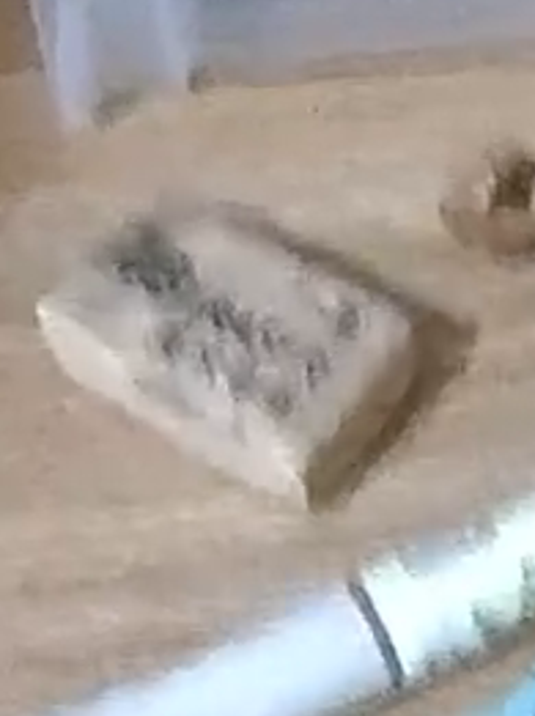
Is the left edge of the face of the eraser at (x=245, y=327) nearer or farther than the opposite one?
farther

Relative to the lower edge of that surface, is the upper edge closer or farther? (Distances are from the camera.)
farther

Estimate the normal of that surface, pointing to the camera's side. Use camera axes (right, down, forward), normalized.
[-0.12, -0.61, -0.78]

